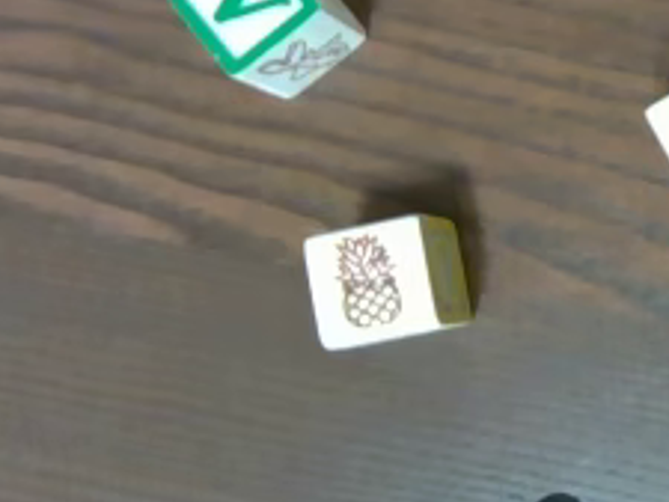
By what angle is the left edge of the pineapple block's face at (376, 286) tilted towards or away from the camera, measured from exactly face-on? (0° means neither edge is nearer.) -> Away by 21 degrees.
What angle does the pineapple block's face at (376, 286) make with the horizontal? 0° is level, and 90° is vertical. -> 1 degree.
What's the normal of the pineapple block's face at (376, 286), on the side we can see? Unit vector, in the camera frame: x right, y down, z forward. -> (-0.40, -0.04, -0.92)
